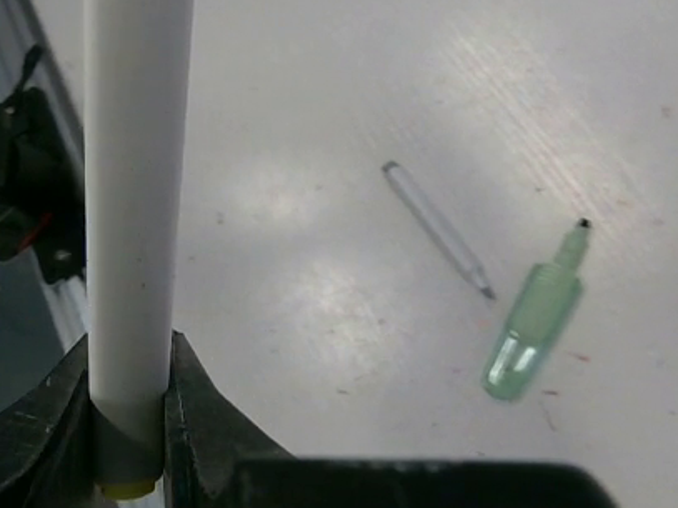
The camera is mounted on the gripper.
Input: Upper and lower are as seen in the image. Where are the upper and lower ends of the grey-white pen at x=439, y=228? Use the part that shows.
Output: x=387, y=162 and x=494, y=298
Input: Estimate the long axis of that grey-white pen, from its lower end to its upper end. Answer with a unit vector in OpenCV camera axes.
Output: x=-0.53, y=-0.79, z=0.31
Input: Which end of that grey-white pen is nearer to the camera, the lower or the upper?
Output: The lower end.
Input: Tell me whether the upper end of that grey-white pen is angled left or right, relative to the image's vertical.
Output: Left.
